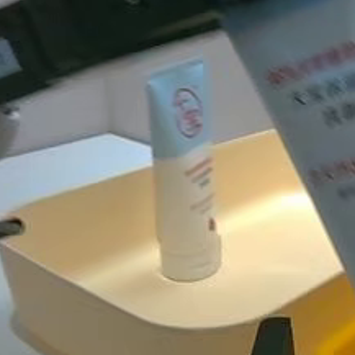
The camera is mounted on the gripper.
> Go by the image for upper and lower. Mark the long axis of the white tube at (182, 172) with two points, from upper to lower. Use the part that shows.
(174, 61) and (191, 280)
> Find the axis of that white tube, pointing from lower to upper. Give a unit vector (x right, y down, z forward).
(-0.07, -0.95, -0.31)
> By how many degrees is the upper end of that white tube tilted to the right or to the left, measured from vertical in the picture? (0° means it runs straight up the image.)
left by 4°
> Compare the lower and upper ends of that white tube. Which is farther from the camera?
lower
